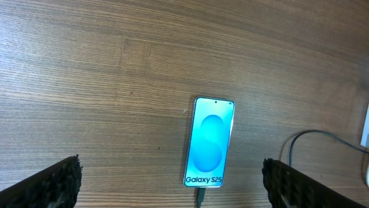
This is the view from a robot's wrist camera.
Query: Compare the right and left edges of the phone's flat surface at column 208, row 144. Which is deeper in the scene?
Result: Right.
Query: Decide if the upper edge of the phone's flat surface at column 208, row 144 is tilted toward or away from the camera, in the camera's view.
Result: Toward.
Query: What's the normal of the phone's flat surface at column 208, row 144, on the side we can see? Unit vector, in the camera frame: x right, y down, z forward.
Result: [0.29, 0.11, -0.95]
